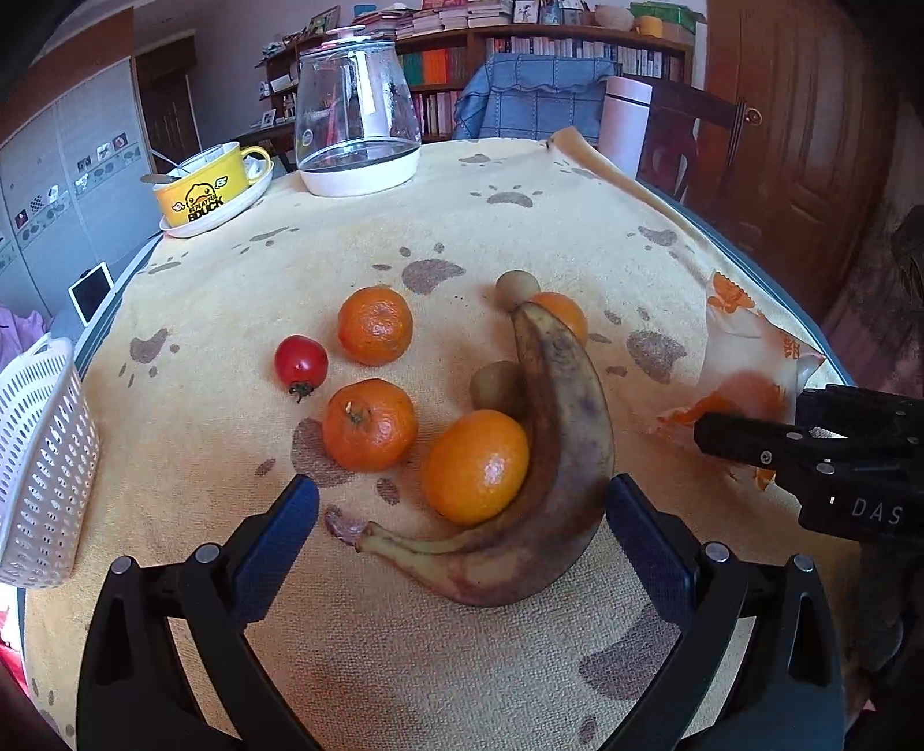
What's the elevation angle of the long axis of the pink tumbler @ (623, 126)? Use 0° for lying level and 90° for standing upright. 83°
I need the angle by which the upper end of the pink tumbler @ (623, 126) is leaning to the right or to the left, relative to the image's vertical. 2° right
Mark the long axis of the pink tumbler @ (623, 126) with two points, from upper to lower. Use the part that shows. (623, 77) and (621, 176)
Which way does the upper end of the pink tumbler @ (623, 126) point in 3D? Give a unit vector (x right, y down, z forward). x=-0.12, y=-0.66, z=-0.74
